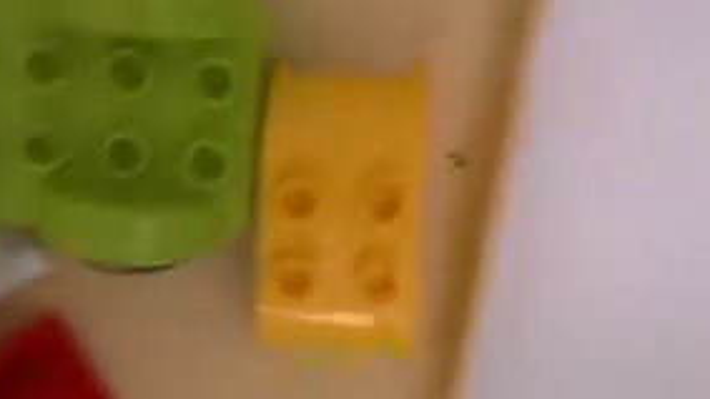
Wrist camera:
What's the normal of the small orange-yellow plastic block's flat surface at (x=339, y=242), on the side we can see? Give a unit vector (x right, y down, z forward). [0.00, 0.26, -0.97]
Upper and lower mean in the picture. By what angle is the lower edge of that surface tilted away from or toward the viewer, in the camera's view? Away by 18°.
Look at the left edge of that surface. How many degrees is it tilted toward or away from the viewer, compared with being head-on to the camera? Away by 1°.
